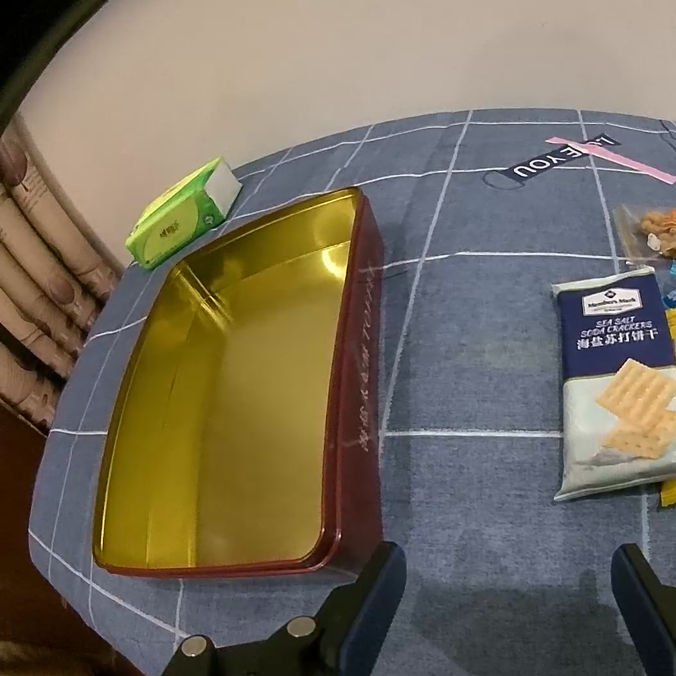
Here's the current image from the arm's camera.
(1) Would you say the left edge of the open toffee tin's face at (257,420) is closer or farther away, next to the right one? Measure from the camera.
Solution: farther away
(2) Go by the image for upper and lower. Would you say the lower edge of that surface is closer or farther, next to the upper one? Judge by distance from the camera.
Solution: closer
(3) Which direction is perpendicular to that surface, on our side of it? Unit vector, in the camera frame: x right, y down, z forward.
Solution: [-0.42, -0.59, -0.70]
